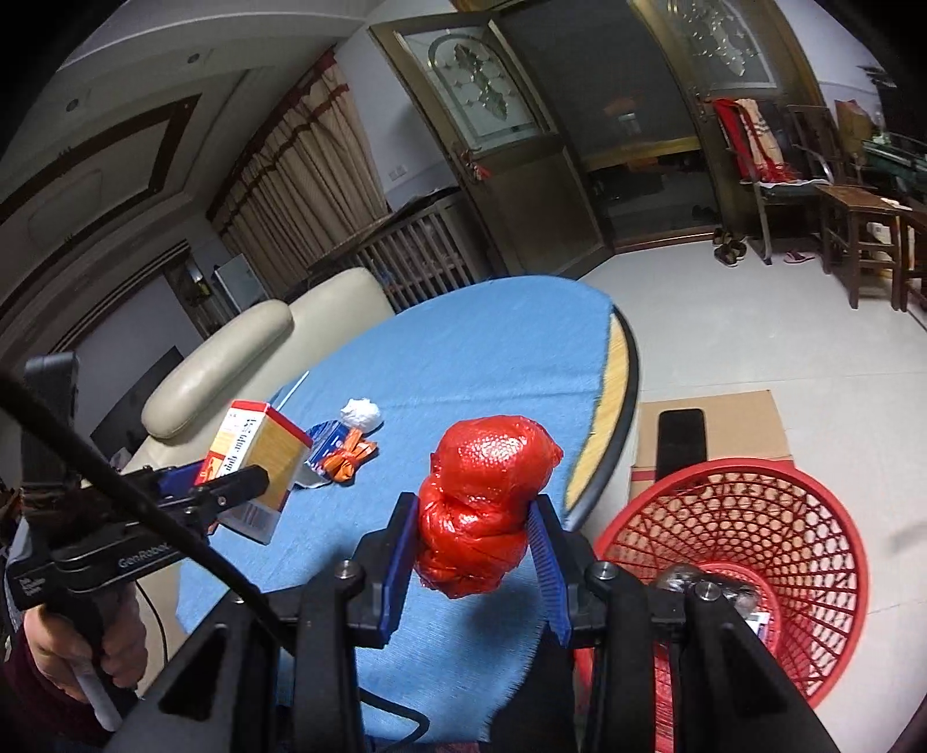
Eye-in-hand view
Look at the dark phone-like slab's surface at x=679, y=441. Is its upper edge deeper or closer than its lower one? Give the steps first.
Normal (right, down, forward): (-0.42, -0.79, -0.44)
Result: Deeper.
